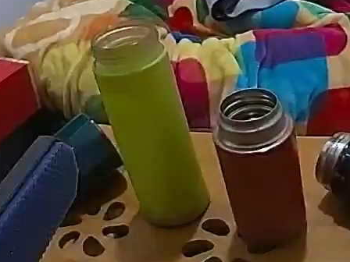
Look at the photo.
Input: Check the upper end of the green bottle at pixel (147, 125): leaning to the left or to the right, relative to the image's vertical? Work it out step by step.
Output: Ends: upper (119, 24); lower (180, 224)
Result: left
